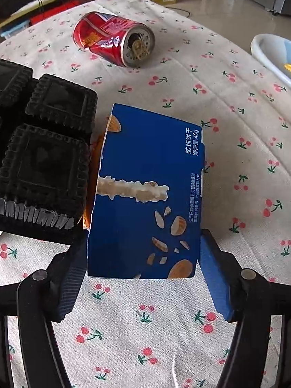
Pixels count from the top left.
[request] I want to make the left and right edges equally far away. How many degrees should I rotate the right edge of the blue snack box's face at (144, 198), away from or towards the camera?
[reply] turn it 17° towards the camera
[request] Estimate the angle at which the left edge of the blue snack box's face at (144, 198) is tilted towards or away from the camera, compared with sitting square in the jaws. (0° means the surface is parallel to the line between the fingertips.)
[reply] 17° towards
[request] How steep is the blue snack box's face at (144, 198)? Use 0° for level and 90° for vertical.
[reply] 23°
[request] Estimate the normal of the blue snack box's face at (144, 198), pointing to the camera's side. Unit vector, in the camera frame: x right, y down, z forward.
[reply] [0.30, -0.11, -0.95]
